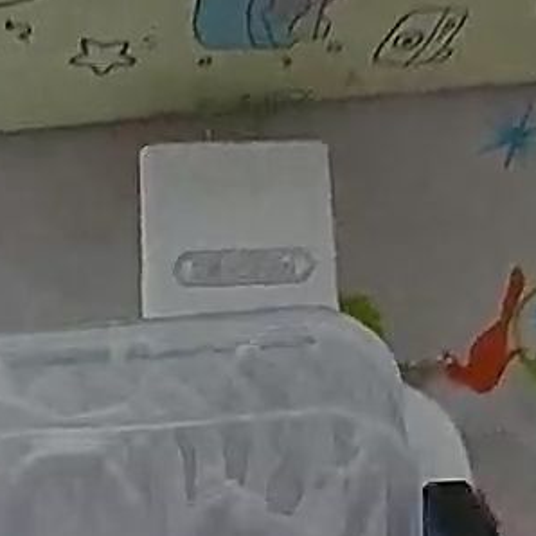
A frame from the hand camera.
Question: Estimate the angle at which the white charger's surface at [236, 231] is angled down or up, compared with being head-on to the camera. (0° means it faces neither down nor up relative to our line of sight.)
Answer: 23 degrees up.

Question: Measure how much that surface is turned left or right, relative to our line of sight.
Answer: 2 degrees right.

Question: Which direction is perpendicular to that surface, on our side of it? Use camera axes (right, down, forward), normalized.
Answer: (0.05, -0.36, -0.93)

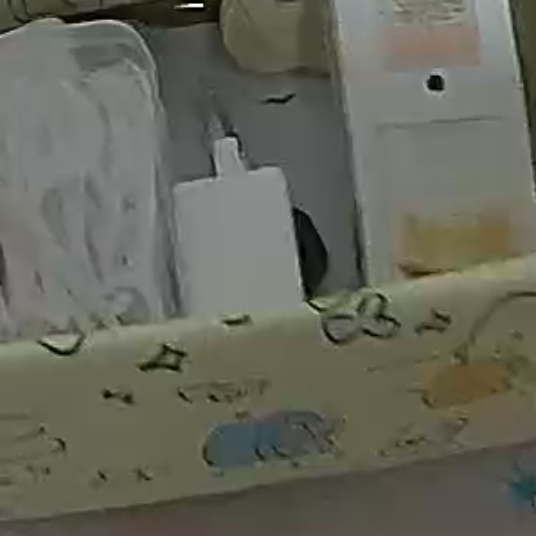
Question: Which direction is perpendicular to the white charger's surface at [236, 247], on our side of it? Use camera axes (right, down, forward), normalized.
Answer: (-0.07, -0.27, -0.96)

